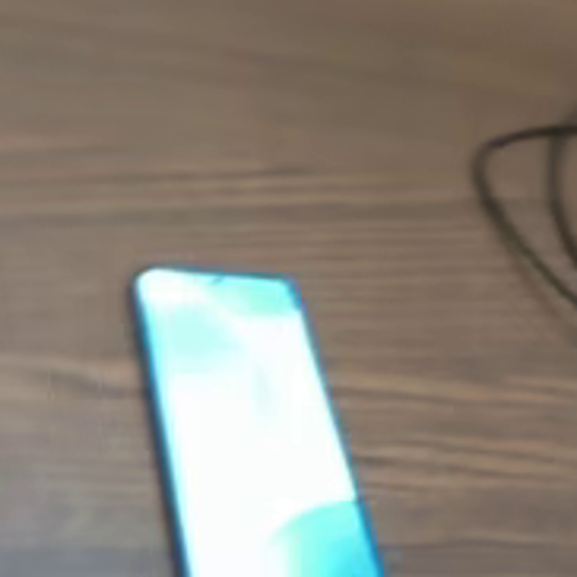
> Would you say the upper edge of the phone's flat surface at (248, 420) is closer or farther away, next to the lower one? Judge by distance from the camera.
farther away
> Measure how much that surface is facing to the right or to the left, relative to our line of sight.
to the right by 25°
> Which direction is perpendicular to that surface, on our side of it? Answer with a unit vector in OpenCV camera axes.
x=0.39, y=-0.59, z=-0.70
